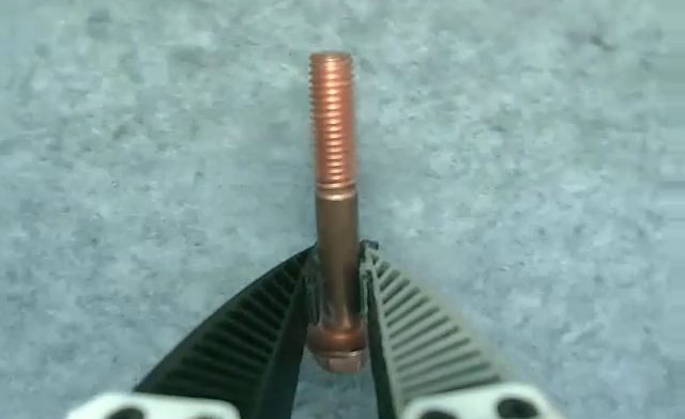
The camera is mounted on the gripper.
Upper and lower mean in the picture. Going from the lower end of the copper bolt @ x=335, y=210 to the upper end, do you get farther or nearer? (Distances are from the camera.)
nearer
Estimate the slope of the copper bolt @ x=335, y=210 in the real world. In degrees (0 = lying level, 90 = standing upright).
5 degrees
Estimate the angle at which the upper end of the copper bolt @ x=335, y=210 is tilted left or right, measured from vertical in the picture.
1 degree left
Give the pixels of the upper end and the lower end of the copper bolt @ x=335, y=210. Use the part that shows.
x=332, y=53 and x=338, y=371
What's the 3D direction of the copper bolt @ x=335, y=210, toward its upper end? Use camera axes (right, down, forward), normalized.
[-0.01, -0.91, -0.42]
